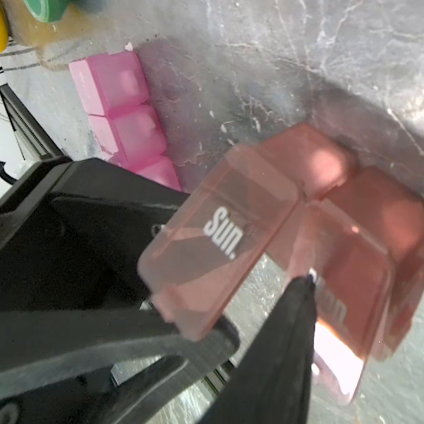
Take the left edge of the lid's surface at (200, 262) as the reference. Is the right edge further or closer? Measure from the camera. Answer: closer
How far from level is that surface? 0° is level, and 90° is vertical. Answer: 57°
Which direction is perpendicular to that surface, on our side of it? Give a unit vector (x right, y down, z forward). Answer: x=-0.43, y=-0.22, z=-0.87
